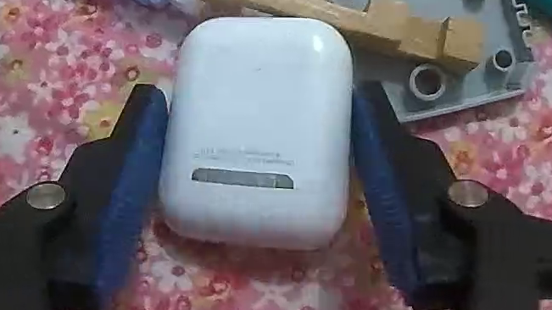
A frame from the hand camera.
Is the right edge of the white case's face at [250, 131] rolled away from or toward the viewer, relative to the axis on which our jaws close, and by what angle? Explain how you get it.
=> Normal (right, down, forward): x=-0.09, y=-0.14, z=-0.99
Line between the fingertips: x=1.00, y=0.00, z=0.03
Result: 7 degrees toward
